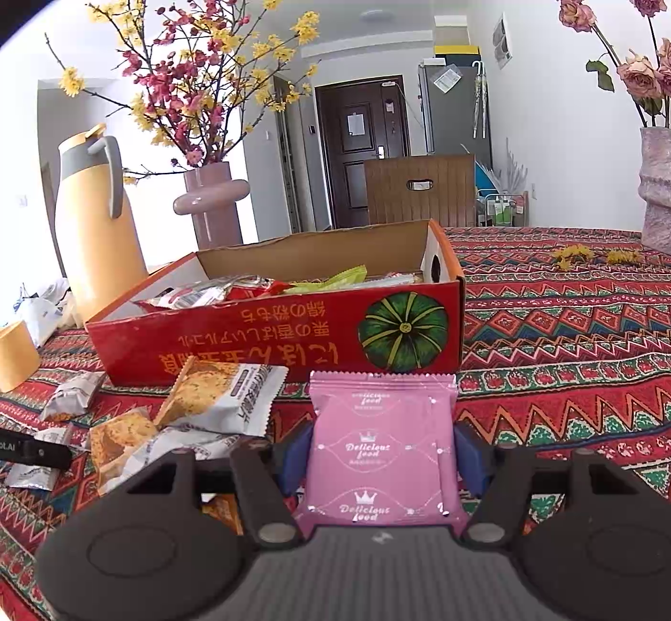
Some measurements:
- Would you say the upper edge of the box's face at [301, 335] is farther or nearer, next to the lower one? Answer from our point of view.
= nearer
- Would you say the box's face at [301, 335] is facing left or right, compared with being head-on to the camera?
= left
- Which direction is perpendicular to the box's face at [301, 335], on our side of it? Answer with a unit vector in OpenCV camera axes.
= (-0.15, 0.45, -0.88)
